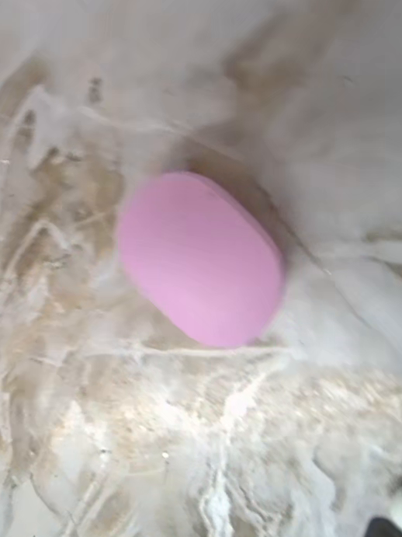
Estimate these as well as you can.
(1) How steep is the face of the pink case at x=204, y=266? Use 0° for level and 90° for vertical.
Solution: 1°
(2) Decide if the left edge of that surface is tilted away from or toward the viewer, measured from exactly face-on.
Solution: Away
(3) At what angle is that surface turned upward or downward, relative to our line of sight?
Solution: 10° down
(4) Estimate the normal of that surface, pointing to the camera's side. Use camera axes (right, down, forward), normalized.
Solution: [-0.22, 0.18, -0.96]
